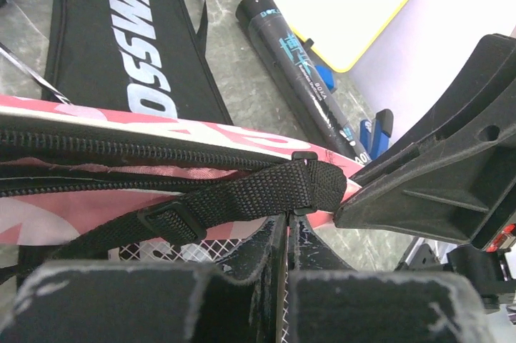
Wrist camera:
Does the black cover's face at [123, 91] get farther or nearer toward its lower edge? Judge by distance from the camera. nearer
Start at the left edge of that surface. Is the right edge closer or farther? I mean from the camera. farther
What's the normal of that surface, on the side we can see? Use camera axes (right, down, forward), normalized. x=0.51, y=-0.46, z=-0.73
